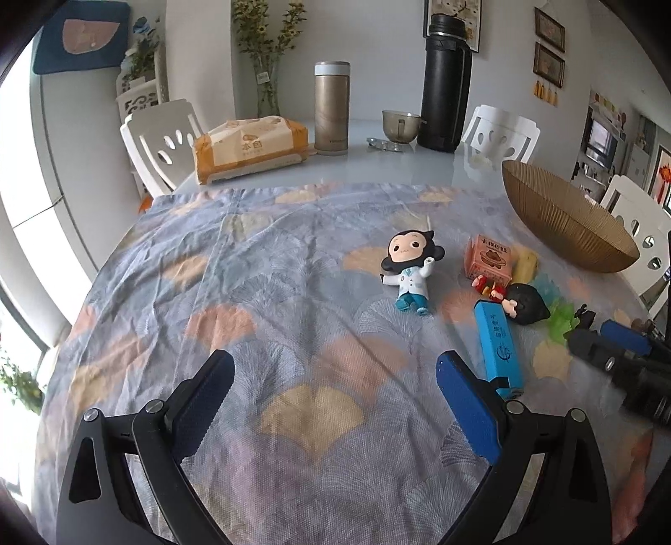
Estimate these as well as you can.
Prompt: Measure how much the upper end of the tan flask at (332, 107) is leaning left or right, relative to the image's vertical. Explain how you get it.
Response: Ends: upper (333, 60); lower (331, 155)
Result: 1 degree right

